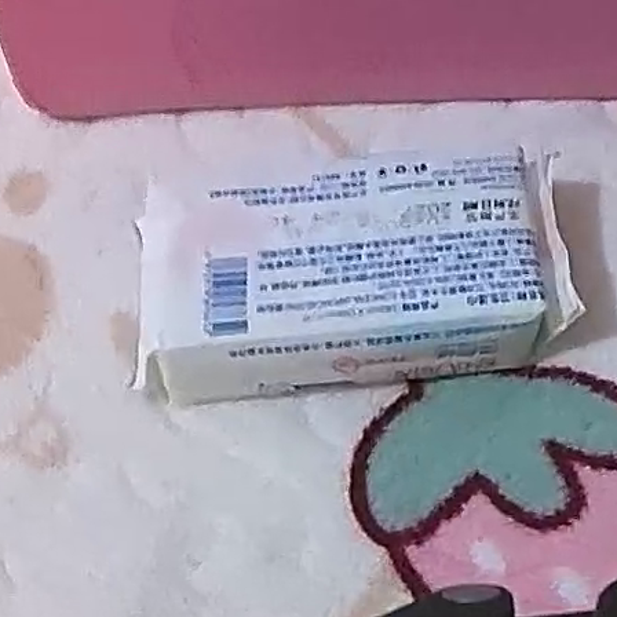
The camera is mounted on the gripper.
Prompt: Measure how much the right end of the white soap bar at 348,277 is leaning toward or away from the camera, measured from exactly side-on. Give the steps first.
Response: Ends: right 576,260; left 123,296
Axis, left to right (right, down, forward): (0.99, -0.08, -0.09)
Result: toward the camera by 3 deg

